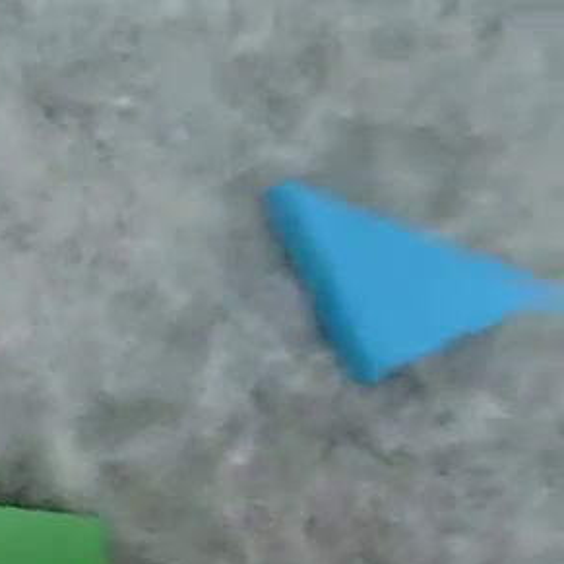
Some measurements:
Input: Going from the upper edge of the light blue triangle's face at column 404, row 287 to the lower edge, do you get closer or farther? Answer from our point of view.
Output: closer
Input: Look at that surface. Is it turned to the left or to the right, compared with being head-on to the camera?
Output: to the right
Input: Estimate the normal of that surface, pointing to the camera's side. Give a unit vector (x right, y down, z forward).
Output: (0.42, -0.20, -0.89)
